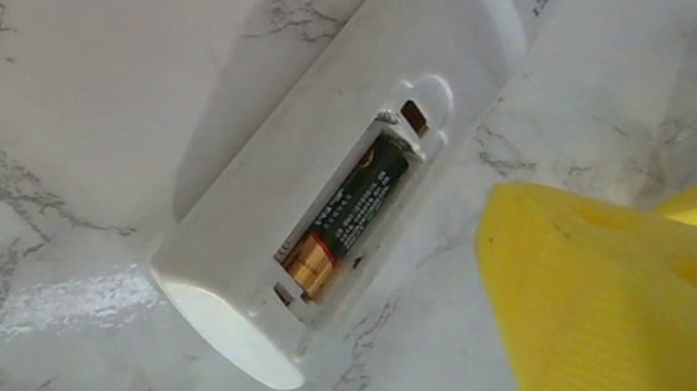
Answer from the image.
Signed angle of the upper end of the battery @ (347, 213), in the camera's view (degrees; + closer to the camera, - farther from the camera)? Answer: -20
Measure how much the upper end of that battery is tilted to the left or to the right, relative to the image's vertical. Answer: 35 degrees to the right
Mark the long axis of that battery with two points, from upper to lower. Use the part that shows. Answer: (399, 139) and (294, 288)
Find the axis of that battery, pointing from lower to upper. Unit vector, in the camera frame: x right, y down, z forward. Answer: x=0.55, y=-0.76, z=0.36
